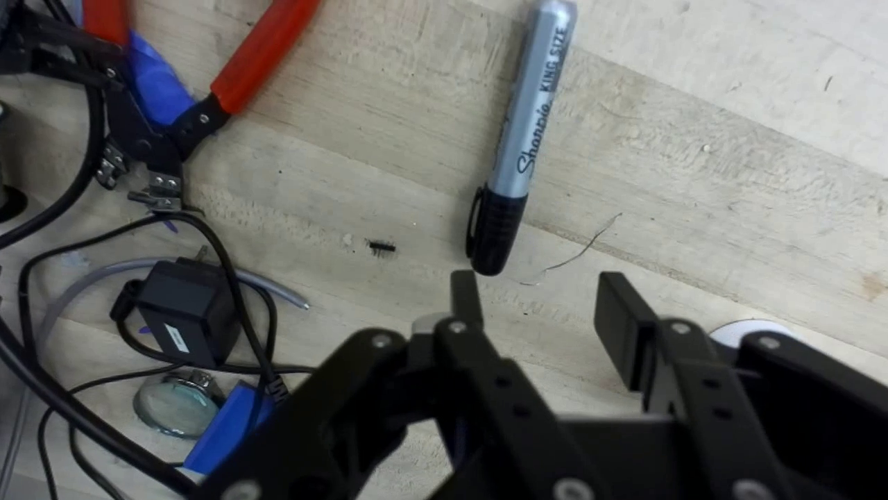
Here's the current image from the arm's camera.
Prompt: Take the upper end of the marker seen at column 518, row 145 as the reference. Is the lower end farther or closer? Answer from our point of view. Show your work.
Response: Ends: lower column 479, row 273; upper column 562, row 0
Axis, upper to lower (right, down, forward): [-0.21, 0.84, 0.50]
Result: Farther.

